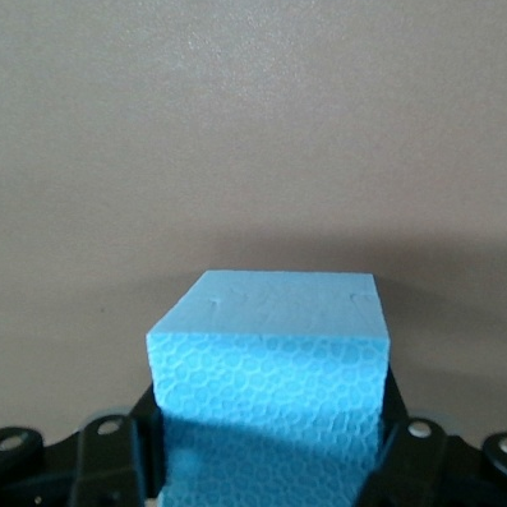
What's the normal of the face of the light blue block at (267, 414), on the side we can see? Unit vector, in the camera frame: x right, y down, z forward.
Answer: [-0.13, 0.25, -0.96]
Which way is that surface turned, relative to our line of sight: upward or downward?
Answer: down
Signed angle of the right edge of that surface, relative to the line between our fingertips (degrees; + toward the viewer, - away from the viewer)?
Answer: 1
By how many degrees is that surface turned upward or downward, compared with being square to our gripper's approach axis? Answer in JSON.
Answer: {"direction": "down", "degrees": 2}
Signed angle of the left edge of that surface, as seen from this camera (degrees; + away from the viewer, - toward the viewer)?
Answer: 7
